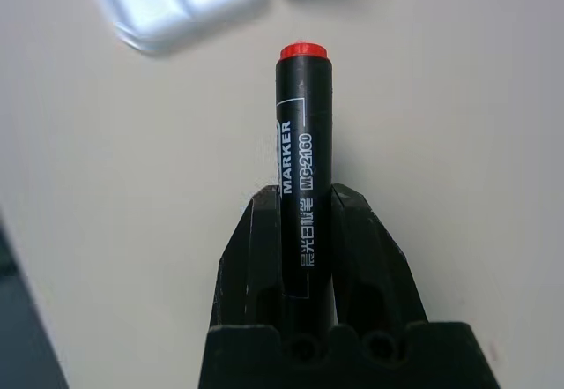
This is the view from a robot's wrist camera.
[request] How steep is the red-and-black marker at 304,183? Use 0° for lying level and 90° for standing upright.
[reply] 4°
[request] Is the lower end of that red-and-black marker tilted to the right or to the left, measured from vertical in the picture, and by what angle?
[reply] 1° to the right
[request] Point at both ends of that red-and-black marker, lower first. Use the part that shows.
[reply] 307,325 and 302,42
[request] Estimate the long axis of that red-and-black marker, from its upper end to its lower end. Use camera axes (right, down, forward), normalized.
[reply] (0.02, 1.00, 0.02)
